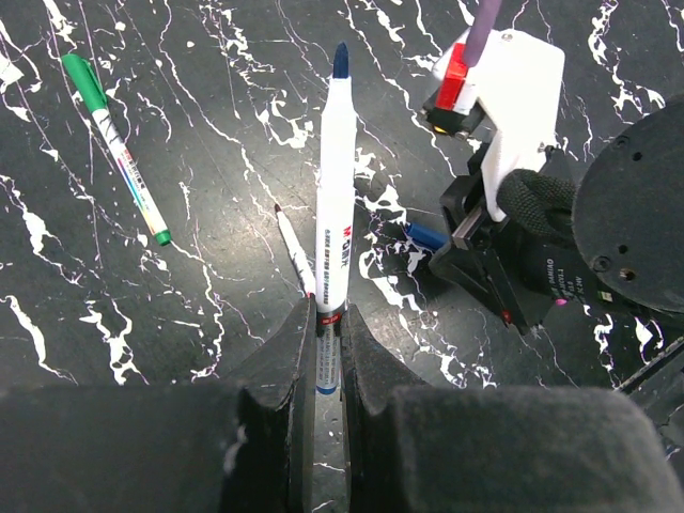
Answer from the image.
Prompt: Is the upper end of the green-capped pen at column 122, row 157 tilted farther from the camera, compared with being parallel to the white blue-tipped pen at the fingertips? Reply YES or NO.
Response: YES

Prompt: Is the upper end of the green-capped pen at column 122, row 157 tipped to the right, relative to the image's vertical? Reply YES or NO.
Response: NO

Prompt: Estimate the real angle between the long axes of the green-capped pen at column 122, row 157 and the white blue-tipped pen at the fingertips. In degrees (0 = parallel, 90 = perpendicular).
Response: 46°

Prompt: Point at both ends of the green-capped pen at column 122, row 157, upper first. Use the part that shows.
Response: column 70, row 53 and column 166, row 244

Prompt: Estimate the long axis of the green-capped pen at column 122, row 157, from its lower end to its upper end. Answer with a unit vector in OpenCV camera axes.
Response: [-0.44, -0.90, -0.03]

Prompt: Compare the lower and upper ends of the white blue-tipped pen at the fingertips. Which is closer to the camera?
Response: the upper end

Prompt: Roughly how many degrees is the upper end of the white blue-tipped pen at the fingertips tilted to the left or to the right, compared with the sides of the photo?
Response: 3° to the right

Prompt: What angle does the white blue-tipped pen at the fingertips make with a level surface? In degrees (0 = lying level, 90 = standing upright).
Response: 41°

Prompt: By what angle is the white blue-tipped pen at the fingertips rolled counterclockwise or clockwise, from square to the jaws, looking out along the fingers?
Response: 3° clockwise

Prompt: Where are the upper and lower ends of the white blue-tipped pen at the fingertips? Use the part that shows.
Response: column 345, row 43 and column 325, row 393

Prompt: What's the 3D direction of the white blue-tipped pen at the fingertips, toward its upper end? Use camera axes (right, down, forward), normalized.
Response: [0.06, -0.78, -0.62]

